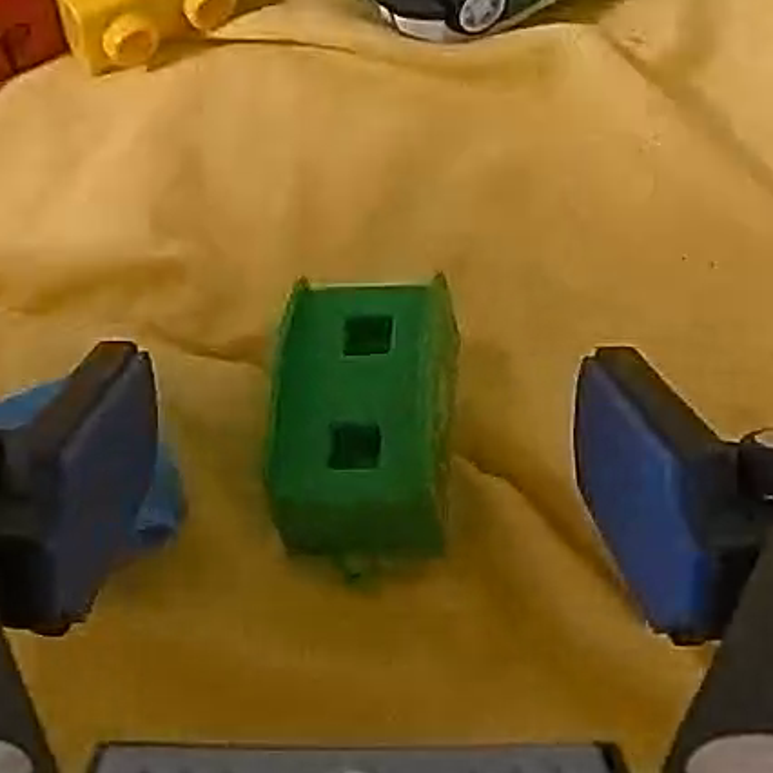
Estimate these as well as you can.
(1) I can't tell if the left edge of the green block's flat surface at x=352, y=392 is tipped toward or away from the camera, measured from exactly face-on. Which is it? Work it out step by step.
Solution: Normal (right, down, forward): x=-0.12, y=-0.56, z=-0.82
Result: Away.
